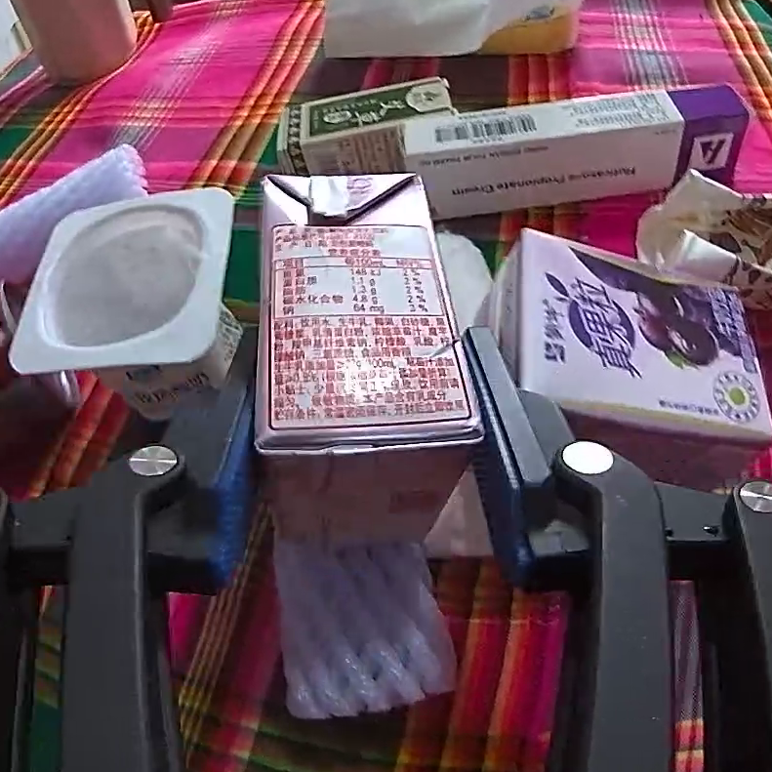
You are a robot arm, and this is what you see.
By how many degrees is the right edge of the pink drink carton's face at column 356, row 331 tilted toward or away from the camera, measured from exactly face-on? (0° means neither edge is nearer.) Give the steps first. Normal (right, down, forward): (0.08, -0.51, -0.86)
Result: 3° away.
